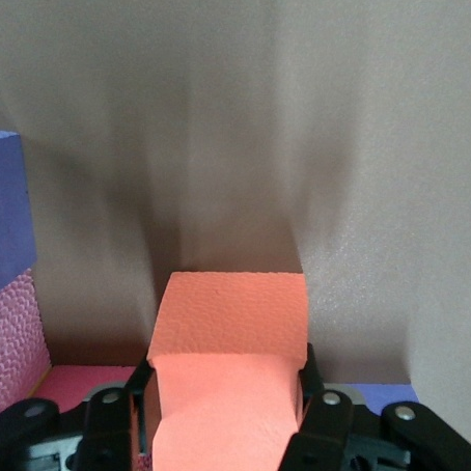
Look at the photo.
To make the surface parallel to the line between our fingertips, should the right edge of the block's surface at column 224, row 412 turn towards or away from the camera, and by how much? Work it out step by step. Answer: Normal (right, down, forward): (-0.06, 0.36, -0.93)
Line between the fingertips: (1.00, -0.02, -0.06)
Result: turn it away from the camera by 1°
